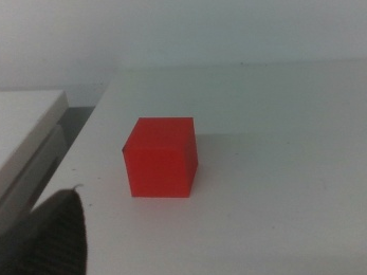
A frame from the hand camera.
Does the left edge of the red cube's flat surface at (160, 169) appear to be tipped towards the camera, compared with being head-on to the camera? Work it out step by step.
Normal (right, down, forward): x=-0.11, y=0.59, z=-0.80
Result: No.
